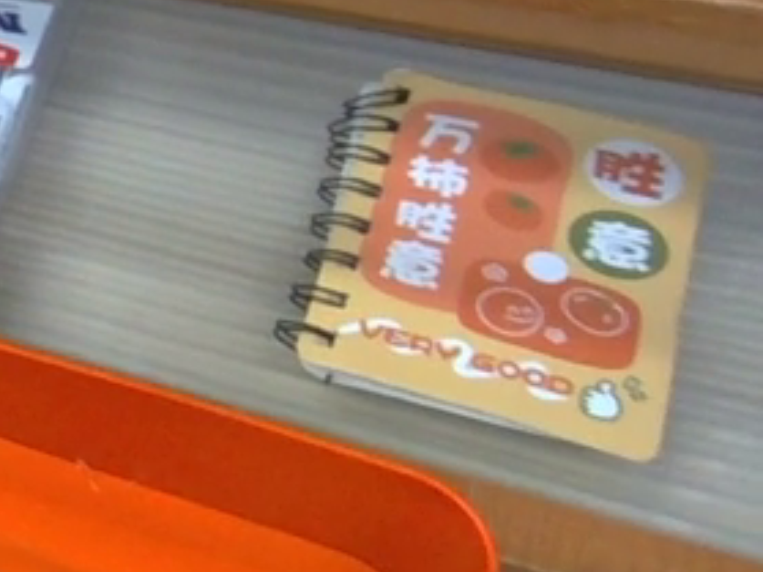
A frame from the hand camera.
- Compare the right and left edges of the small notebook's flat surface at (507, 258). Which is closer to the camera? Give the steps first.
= Normal (right, down, forward): [0.29, -0.54, -0.79]
Result: Left.
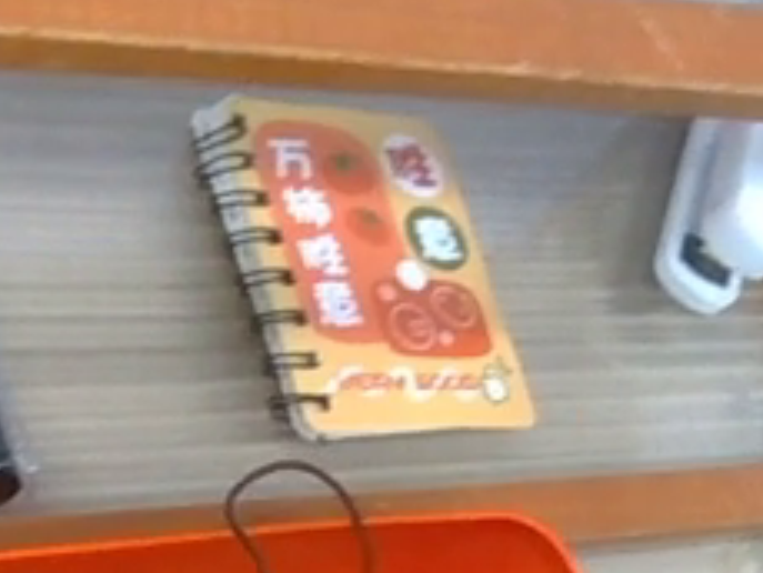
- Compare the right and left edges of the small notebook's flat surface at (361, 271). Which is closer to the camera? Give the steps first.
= Normal (right, down, forward): [0.53, -0.54, -0.66]
Result: Left.
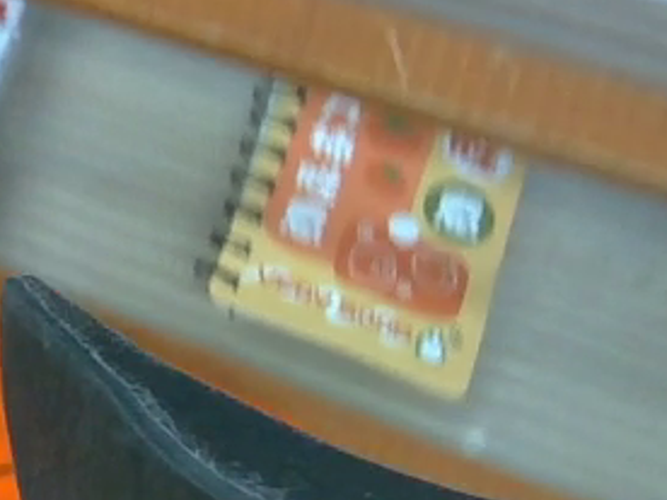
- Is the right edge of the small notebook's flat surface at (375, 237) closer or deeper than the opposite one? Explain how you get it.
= Normal (right, down, forward): [0.33, -0.37, -0.87]
Result: Deeper.
